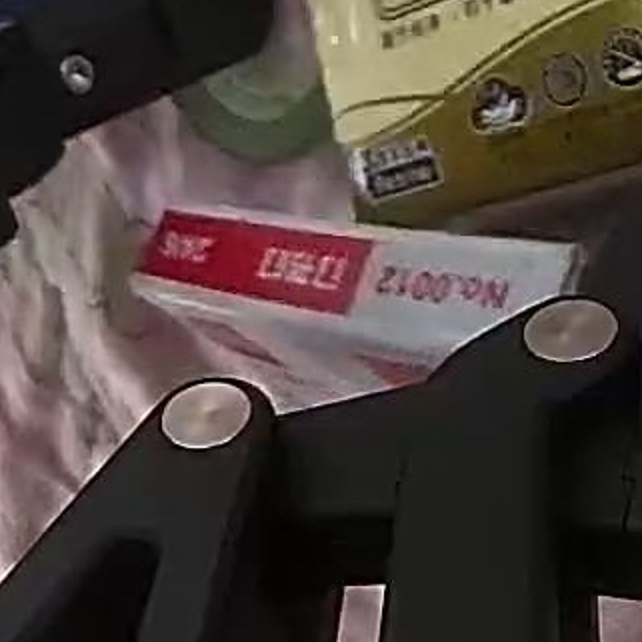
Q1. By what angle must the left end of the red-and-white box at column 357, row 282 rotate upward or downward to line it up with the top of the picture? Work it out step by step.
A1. Ends: left column 135, row 252; right column 583, row 299
Result: turn it 6 deg downward

